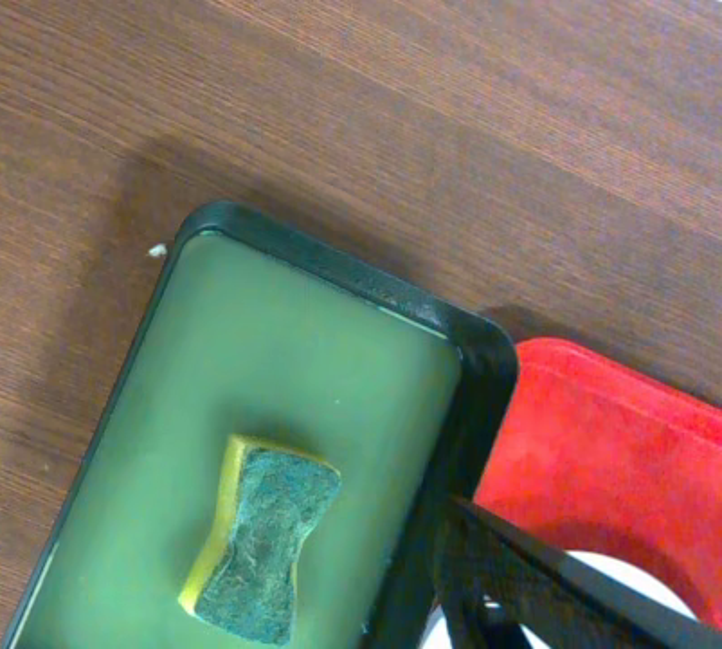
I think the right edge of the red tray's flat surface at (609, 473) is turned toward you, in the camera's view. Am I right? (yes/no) No.
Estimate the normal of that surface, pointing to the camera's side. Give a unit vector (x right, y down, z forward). x=0.45, y=-0.06, z=-0.89
